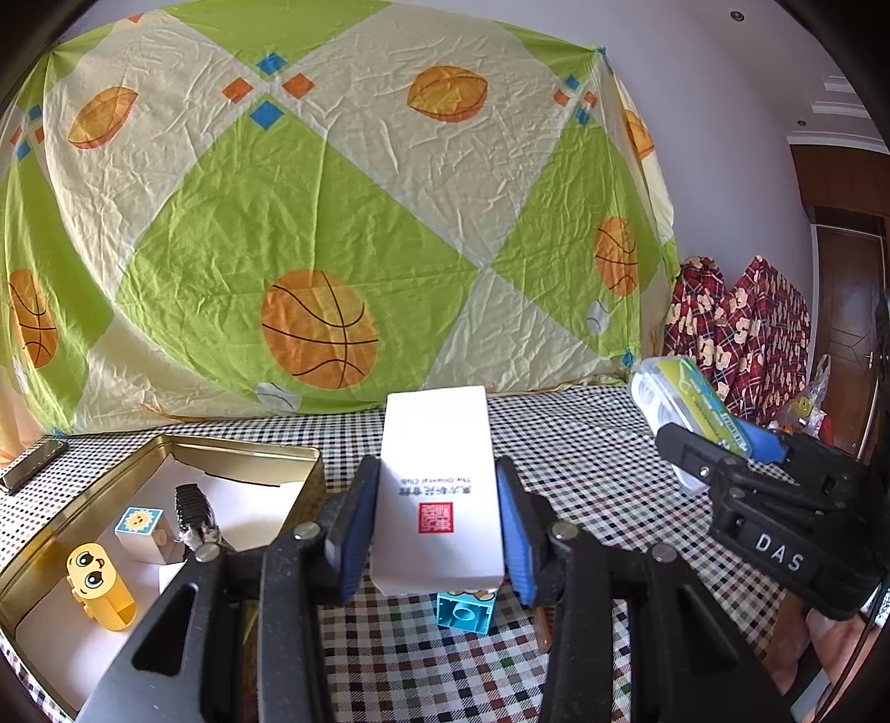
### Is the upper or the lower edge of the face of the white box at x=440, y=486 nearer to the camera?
Lower.

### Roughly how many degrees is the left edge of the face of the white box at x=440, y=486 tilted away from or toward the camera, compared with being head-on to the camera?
Away by 6 degrees.

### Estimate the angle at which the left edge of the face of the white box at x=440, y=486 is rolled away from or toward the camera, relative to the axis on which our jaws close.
Away by 7 degrees.

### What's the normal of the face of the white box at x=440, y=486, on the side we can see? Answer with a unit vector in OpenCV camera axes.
(-0.08, -0.73, -0.68)

